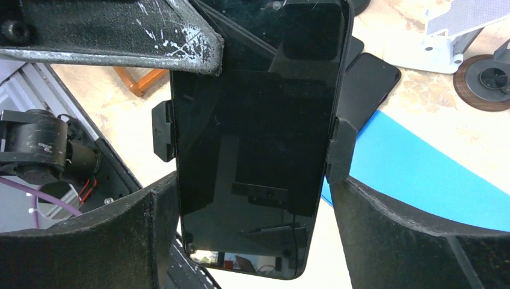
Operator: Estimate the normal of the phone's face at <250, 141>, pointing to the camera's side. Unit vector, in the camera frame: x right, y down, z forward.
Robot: [-0.13, 0.36, -0.92]
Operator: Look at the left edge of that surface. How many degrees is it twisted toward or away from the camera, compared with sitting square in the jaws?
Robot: 6 degrees away from the camera.
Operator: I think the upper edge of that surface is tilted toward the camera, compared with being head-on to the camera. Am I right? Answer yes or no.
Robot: Yes.
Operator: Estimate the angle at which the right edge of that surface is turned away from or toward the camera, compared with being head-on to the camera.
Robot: 9 degrees toward the camera.
